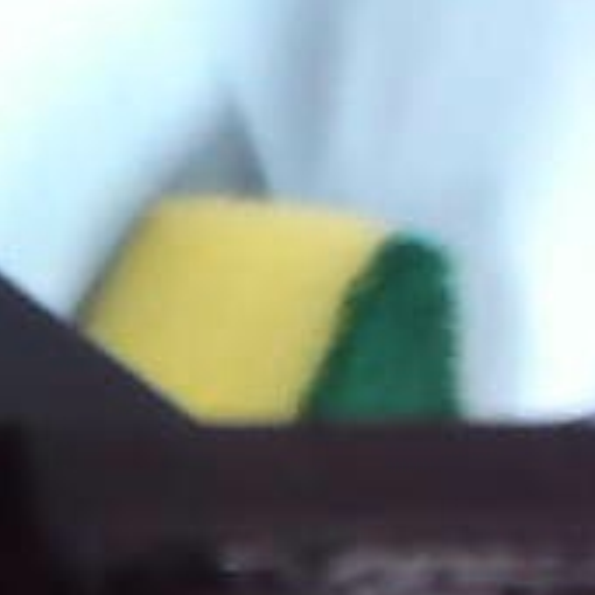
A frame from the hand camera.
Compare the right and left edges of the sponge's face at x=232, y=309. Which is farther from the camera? The right edge
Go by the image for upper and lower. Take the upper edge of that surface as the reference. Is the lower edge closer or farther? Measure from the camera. Closer
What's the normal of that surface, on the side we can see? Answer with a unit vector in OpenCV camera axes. (0.23, -0.37, -0.90)
